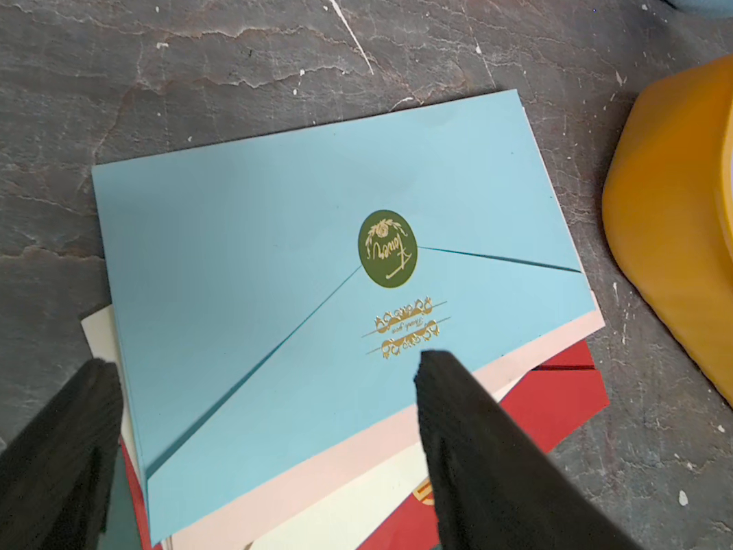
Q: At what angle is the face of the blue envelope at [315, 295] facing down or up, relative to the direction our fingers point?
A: Up by 40 degrees
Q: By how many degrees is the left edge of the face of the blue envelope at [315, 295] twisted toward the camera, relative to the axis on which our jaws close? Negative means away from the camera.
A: 23
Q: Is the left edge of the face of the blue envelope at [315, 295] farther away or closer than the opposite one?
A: Closer
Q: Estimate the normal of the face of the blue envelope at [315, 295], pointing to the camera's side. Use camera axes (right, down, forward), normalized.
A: [0.57, 0.03, -0.82]
